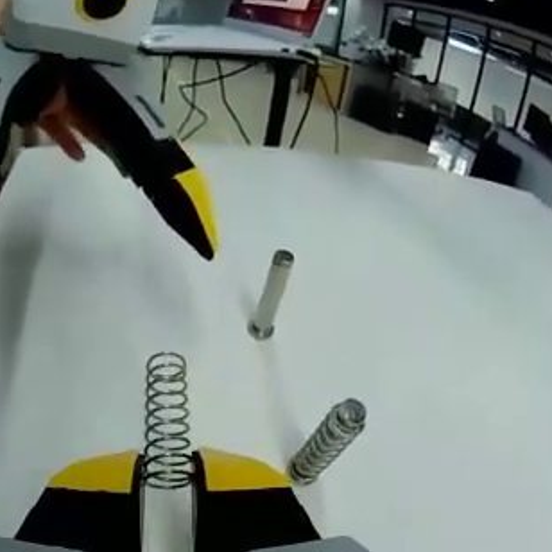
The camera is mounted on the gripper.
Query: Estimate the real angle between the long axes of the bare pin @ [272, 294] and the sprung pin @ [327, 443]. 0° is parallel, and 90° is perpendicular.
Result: 3 degrees.
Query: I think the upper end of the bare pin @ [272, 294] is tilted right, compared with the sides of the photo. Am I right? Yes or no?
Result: Yes.
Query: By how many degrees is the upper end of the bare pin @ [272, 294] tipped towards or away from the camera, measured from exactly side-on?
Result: Towards the camera by 40 degrees.
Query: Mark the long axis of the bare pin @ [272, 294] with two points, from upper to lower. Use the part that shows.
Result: [286, 250] and [256, 338]
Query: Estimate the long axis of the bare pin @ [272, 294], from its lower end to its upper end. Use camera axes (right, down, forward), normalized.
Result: x=0.25, y=-0.76, z=-0.60
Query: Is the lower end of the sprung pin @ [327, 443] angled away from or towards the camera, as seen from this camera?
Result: Away from the camera.
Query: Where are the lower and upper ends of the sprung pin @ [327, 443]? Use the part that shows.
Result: [292, 482] and [361, 402]
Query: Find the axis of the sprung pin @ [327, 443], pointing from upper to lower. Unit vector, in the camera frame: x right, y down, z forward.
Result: x=-0.26, y=0.79, z=0.56
